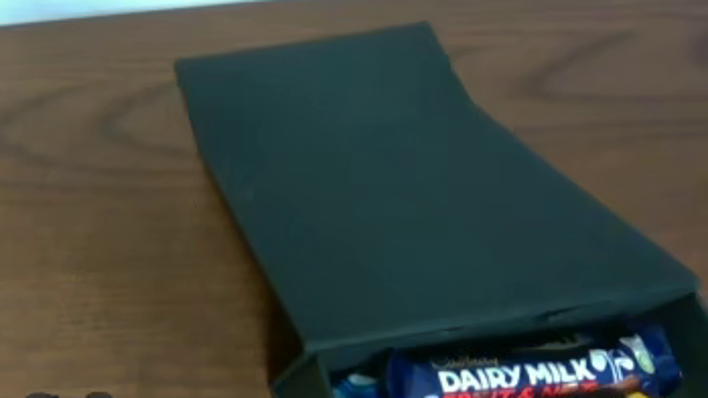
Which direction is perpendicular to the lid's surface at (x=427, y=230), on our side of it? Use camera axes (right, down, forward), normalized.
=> (0.13, -0.81, -0.57)
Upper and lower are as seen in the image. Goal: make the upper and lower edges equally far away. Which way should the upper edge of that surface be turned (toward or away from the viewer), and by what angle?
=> turn it 53° toward the viewer
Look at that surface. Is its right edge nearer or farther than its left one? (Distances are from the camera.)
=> farther
